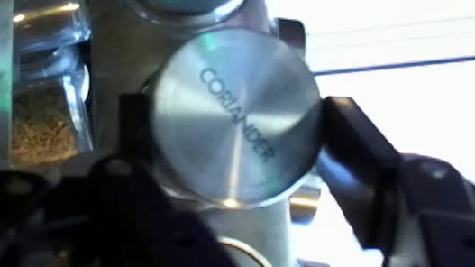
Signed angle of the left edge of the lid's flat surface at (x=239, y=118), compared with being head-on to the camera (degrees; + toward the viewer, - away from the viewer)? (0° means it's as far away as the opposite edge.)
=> 15
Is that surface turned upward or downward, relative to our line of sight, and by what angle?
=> up by 12 degrees
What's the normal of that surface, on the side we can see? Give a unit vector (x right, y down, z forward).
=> x=0.24, y=-0.18, z=-0.95
